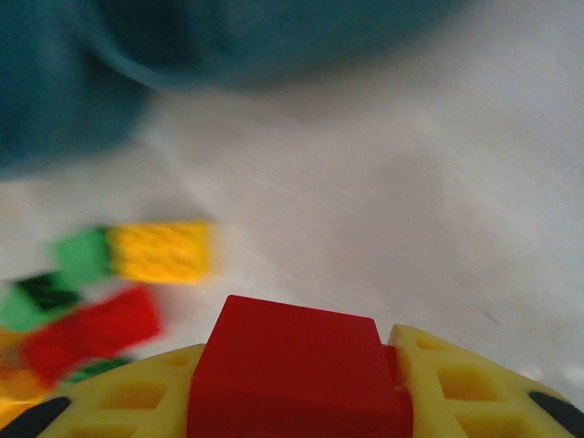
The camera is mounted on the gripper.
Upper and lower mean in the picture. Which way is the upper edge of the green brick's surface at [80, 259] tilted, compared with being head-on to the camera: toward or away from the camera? Toward.
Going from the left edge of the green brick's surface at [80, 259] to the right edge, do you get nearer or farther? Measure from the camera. Nearer.
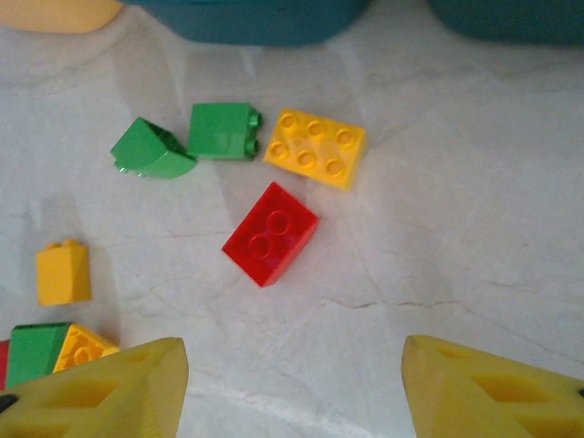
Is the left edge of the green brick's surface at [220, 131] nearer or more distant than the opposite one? More distant.
